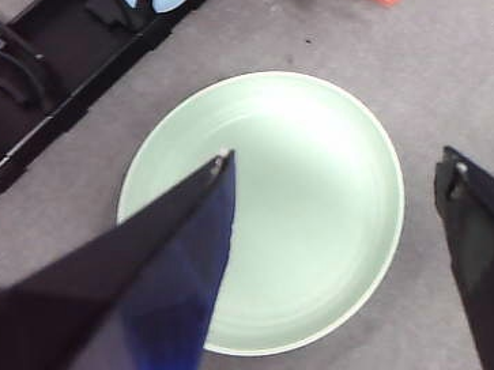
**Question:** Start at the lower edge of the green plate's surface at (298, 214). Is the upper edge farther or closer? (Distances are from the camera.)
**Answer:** Farther.

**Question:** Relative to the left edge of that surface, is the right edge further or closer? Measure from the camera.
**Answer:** Closer.

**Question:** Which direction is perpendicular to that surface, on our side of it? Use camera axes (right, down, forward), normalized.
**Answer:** [-0.23, -0.35, -0.91]

